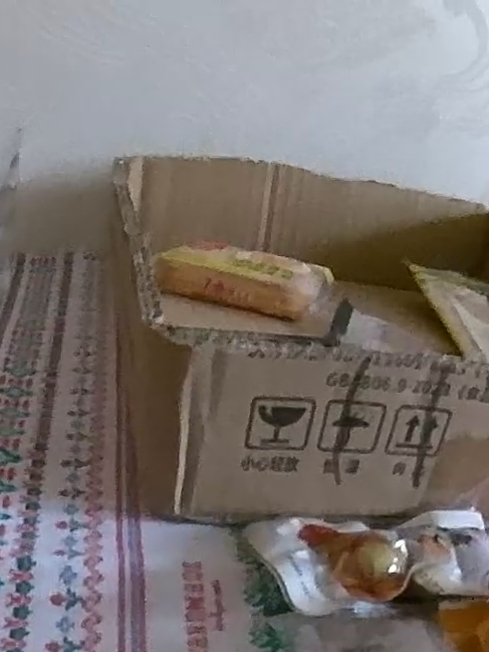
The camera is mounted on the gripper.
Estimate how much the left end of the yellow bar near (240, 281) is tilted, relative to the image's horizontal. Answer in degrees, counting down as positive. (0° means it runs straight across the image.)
-10
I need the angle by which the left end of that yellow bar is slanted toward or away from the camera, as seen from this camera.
10 degrees away.
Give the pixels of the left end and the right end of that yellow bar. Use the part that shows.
(153, 267) and (327, 299)
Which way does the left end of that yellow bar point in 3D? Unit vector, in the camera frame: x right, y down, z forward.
x=-0.97, y=-0.18, z=0.17
